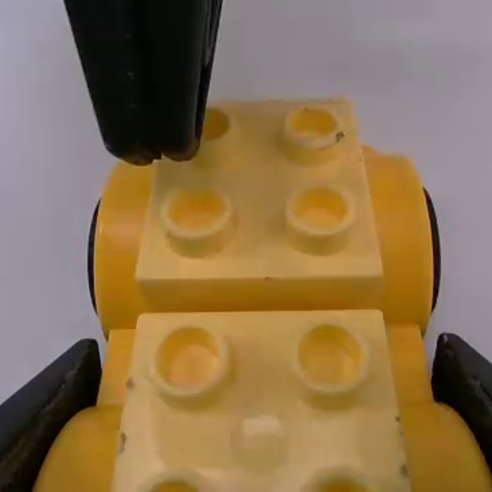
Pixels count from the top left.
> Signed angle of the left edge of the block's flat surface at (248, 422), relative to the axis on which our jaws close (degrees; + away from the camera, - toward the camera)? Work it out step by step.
Normal (right, down, forward): (-0.08, -0.52, -0.85)
Line between the fingertips: (1.00, -0.01, -0.05)
Result: 2
